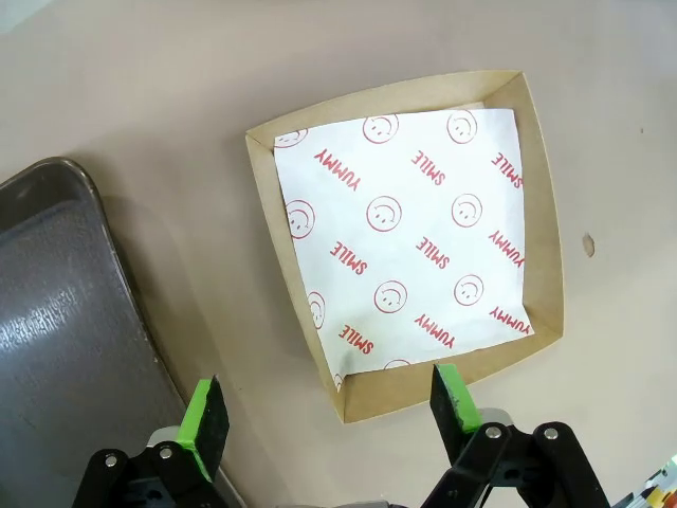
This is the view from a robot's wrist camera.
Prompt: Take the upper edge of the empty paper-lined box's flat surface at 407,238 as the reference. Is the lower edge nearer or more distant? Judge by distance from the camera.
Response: more distant

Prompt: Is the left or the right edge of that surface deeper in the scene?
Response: the right edge

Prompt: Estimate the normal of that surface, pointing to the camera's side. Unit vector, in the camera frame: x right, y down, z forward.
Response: (0.12, 0.23, -0.97)

